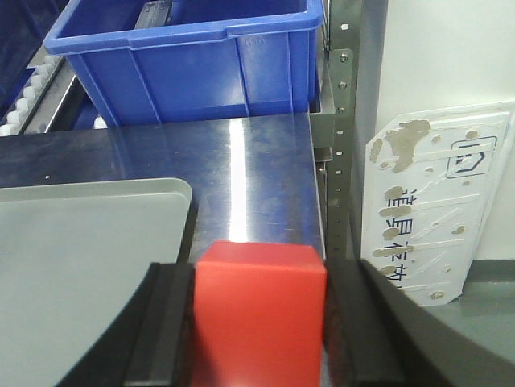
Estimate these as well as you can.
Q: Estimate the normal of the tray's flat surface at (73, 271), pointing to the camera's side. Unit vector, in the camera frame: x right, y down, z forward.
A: (-0.15, -0.70, -0.70)
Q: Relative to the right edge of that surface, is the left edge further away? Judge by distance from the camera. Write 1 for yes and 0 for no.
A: 1
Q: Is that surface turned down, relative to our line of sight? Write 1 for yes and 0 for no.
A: 0
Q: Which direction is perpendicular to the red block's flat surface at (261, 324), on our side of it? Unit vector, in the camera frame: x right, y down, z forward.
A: (0.02, 0.13, -0.99)
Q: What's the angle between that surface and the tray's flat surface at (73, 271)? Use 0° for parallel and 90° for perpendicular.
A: 53 degrees
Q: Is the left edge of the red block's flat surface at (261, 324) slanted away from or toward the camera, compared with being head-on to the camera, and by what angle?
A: 2 degrees toward
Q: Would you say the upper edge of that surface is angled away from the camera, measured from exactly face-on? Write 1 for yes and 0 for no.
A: 0
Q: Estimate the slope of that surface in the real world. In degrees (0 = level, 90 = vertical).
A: 55 degrees
